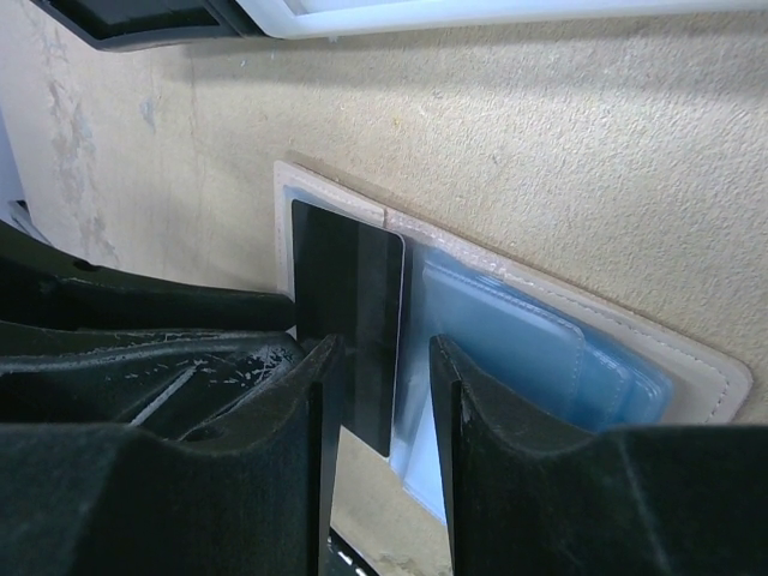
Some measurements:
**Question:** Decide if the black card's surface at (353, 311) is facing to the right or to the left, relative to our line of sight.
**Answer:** left

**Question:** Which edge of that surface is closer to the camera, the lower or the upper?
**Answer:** upper

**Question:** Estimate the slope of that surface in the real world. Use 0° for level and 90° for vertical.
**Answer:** 1°

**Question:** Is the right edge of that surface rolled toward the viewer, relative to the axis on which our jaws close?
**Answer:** yep

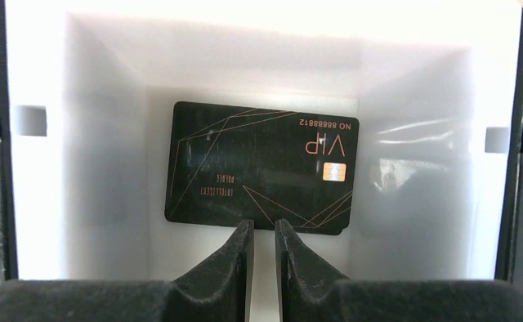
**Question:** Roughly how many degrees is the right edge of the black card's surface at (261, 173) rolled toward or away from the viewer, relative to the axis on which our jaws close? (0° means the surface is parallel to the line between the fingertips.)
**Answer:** away by 6°

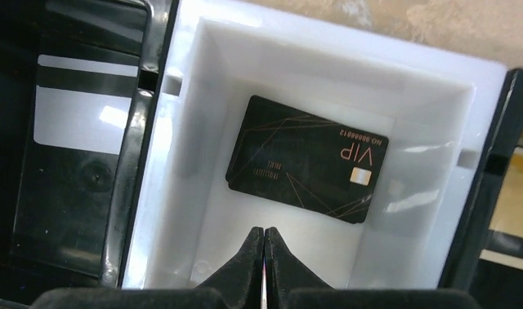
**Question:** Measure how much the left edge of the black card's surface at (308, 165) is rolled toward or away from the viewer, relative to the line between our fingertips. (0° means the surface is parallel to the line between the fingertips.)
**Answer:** away by 3°

